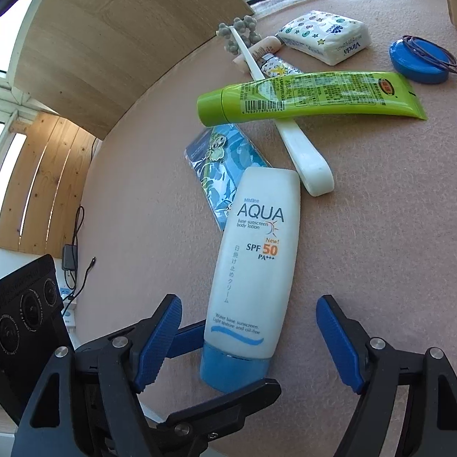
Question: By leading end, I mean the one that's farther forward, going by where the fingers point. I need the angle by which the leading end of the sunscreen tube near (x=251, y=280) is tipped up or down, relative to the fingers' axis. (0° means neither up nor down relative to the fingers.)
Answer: 67 deg up

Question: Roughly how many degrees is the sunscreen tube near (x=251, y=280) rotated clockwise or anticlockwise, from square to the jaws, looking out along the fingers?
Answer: 12 deg clockwise

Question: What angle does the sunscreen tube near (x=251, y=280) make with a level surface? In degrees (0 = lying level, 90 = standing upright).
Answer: 3 deg

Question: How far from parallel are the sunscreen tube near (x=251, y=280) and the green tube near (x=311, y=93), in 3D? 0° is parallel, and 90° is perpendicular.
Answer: 79 deg

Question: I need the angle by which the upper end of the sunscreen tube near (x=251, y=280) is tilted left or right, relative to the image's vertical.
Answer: 11 deg right

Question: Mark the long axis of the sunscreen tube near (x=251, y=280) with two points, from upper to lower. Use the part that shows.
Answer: (x=272, y=166) and (x=229, y=393)

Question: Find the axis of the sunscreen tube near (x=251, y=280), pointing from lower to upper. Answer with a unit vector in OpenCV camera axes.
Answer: [0.20, -0.97, 0.17]

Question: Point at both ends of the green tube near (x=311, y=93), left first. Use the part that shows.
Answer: (x=198, y=114) and (x=425, y=98)

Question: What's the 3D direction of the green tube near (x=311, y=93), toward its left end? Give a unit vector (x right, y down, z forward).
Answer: [-0.93, 0.07, 0.36]

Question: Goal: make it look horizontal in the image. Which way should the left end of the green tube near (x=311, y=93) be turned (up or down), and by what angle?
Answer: Turn it 4 deg up

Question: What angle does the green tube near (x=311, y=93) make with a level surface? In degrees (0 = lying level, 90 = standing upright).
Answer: 18 deg

